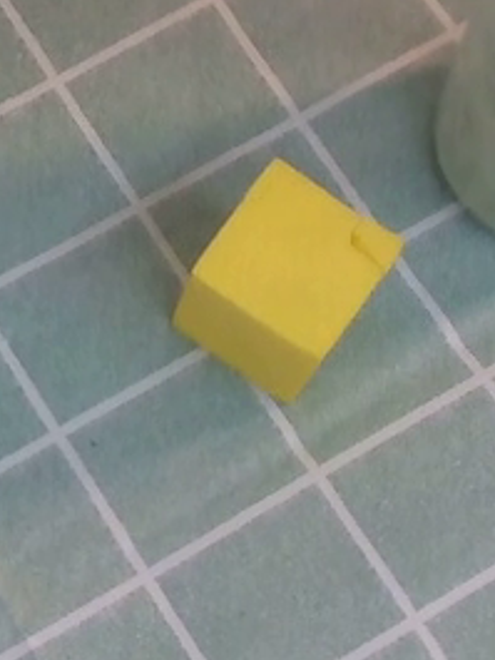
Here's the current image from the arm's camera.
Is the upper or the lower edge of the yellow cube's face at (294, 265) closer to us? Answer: The lower edge.
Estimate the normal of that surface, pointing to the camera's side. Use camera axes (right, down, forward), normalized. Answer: (0.17, -0.33, -0.93)
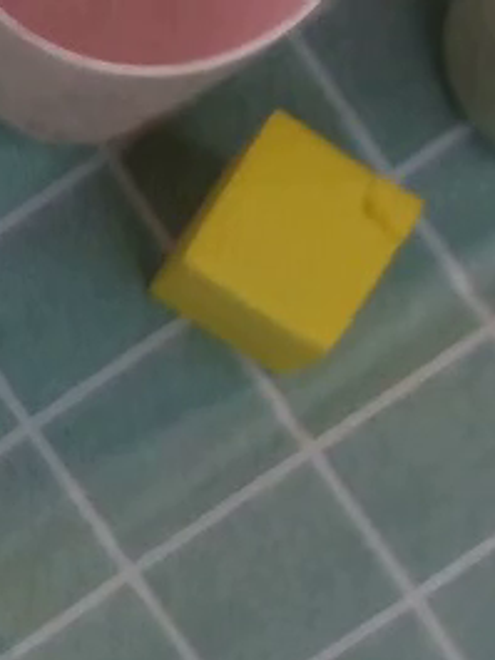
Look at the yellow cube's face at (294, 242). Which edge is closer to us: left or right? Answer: The left edge.
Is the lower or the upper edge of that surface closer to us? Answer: The lower edge.
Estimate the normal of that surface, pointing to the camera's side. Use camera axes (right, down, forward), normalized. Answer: (0.22, -0.16, -0.96)
